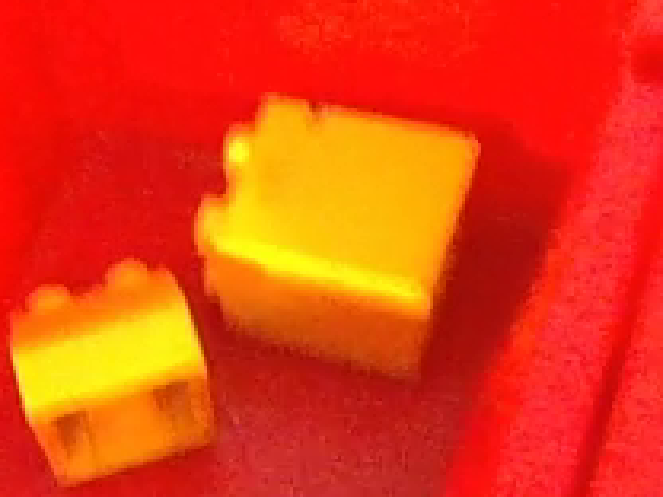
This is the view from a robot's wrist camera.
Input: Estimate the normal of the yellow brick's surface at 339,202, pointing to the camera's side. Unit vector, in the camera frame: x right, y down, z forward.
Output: [-0.02, -0.51, -0.86]
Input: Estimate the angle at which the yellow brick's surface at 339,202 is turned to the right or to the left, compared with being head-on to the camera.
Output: To the left by 1°
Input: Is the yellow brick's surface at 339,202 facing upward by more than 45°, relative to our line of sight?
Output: No
